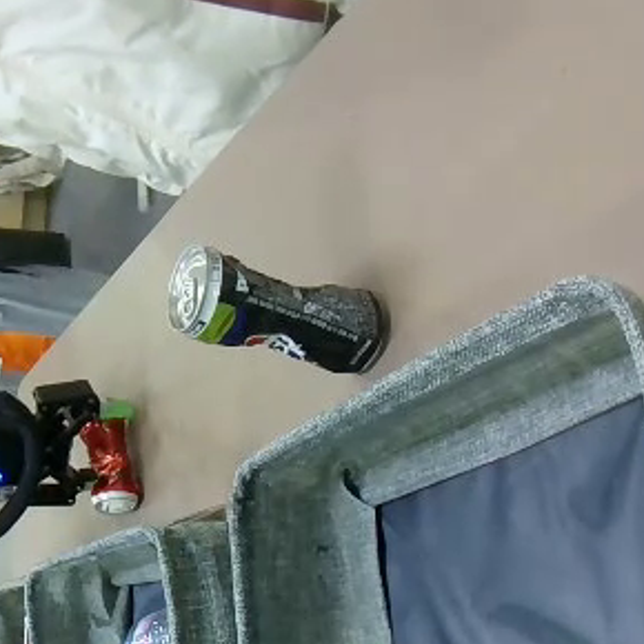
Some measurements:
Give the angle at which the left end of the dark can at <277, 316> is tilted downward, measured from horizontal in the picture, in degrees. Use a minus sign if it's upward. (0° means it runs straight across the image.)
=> -13
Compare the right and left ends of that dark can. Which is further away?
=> the right end
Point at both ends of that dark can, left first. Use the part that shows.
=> <167, 292> and <387, 342>
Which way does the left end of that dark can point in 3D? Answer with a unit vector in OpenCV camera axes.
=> [-0.85, -0.20, -0.49]
